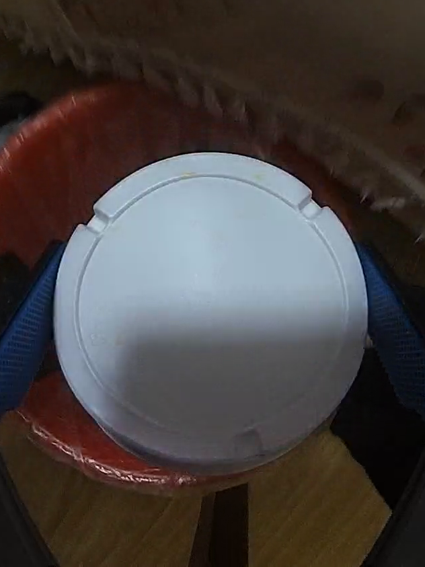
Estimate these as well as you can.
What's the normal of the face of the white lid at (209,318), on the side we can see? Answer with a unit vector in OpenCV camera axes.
[0.03, -0.28, -0.96]
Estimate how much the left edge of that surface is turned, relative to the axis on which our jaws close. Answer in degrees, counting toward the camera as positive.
1
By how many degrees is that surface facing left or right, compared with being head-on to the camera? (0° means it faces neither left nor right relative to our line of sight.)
right by 2°
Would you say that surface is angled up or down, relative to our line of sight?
up
